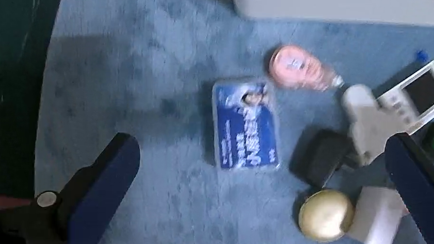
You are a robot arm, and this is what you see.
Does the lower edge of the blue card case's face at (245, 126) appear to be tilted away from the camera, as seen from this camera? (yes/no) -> no
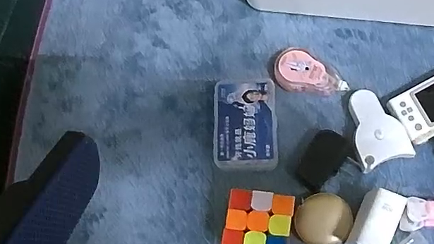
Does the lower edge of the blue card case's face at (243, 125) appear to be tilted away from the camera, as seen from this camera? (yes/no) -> no
